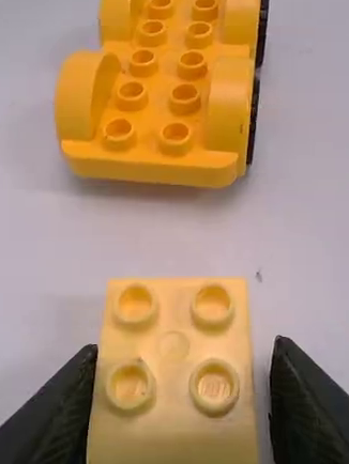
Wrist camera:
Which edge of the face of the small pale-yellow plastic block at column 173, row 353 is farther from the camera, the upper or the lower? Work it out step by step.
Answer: Normal (right, down, forward): [-0.06, -0.53, -0.85]
Result: Upper
